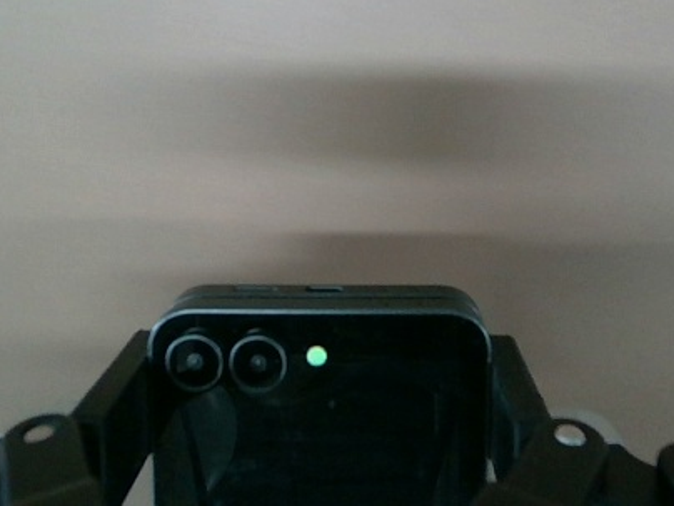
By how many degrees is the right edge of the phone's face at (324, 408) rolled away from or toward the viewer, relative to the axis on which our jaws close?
Away from the viewer by 2°
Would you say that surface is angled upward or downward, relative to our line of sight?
Downward
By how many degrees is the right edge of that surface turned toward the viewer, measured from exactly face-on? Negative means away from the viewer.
1
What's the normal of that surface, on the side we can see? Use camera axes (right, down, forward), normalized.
x=-0.01, y=0.29, z=-0.96
